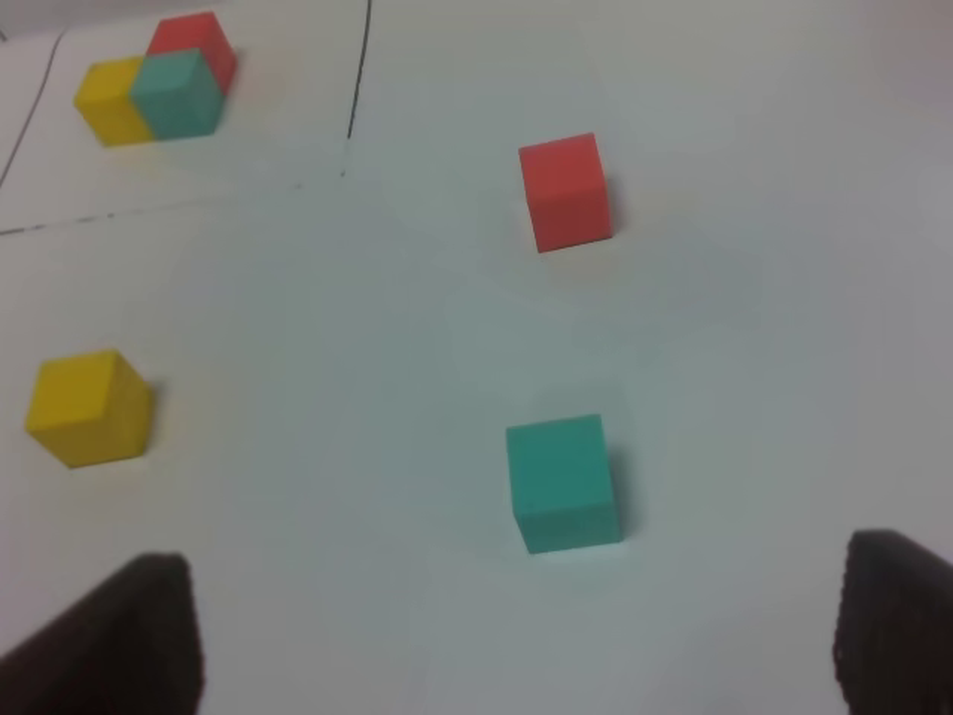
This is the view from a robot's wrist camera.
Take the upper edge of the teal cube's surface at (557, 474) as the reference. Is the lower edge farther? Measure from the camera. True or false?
false
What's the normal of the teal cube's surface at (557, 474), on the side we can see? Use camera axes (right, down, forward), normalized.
(-0.21, -0.62, -0.76)
